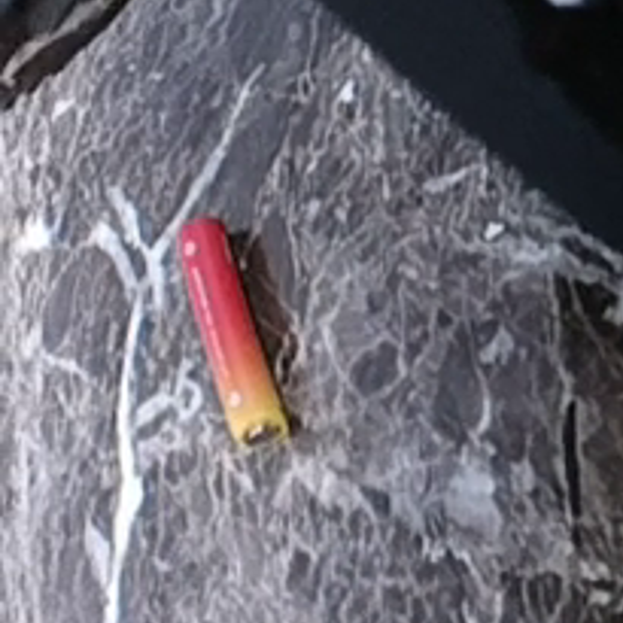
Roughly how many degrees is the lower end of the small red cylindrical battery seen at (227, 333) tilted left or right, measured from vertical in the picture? 17 degrees right
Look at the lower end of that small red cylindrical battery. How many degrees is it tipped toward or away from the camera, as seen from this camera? 29 degrees toward
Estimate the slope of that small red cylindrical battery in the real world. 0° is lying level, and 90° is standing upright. 0 degrees
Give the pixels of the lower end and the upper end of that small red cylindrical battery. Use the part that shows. (264, 443) and (196, 221)
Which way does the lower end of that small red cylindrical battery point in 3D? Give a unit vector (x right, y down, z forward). [0.29, 0.83, -0.47]
